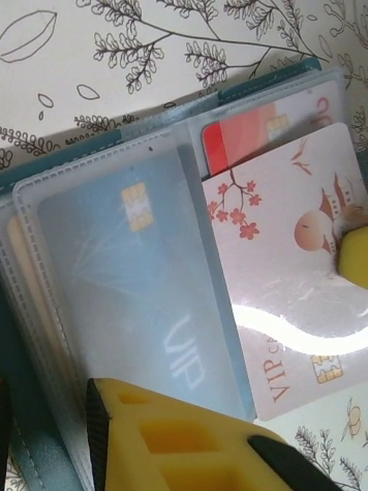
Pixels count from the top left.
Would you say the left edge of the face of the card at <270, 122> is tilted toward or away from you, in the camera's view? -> toward me
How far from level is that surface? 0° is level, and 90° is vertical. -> 13°
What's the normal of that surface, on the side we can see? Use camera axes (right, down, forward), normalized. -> x=0.57, y=0.04, z=-0.82
